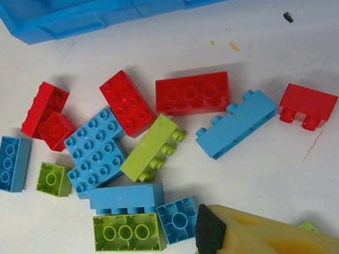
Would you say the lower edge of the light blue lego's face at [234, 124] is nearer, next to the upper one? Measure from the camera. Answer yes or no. Yes
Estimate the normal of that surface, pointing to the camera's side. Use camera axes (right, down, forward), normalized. [-0.25, -0.17, -0.95]
